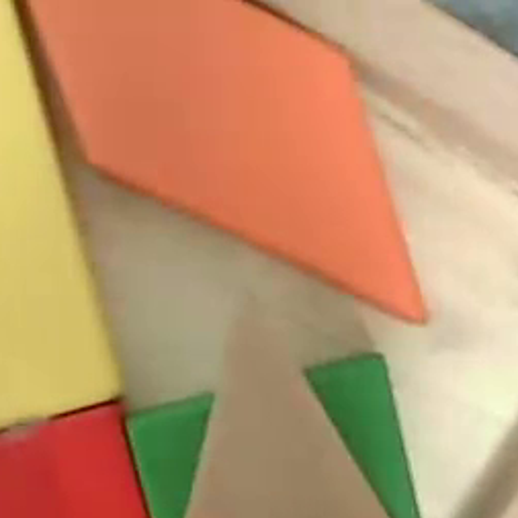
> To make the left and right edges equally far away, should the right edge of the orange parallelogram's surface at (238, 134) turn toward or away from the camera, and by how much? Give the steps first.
Normal (right, down, forward): x=0.04, y=-0.04, z=-1.00
Result: Turn it 1 degree toward the camera
